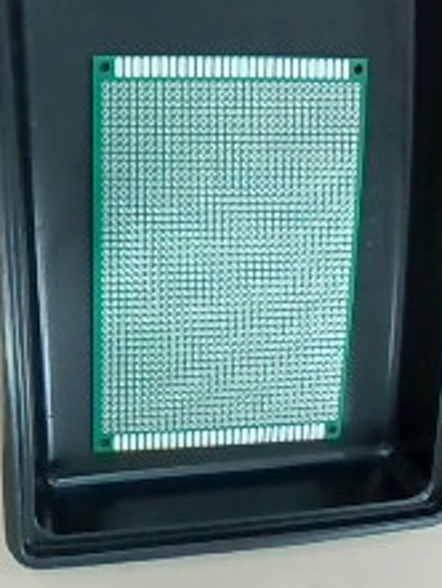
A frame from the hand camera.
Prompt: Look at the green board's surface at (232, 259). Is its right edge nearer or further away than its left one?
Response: further away

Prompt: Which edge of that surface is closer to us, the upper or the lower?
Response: upper

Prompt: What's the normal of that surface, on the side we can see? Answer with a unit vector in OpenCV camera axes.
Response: [0.23, 0.31, -0.92]

